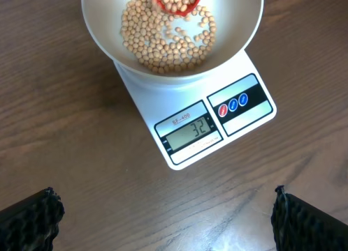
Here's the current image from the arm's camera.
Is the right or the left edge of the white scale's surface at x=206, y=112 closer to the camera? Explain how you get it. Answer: Normal (right, down, forward): [0.07, -0.06, -1.00]
Result: The left edge.
